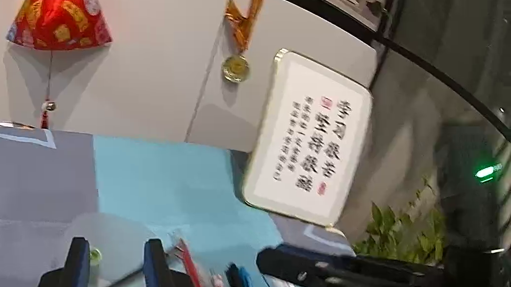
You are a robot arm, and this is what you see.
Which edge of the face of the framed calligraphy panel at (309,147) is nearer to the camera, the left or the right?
the left edge

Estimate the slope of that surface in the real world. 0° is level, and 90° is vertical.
65°

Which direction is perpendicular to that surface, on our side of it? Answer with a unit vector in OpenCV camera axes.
(0.31, 0.09, -0.95)

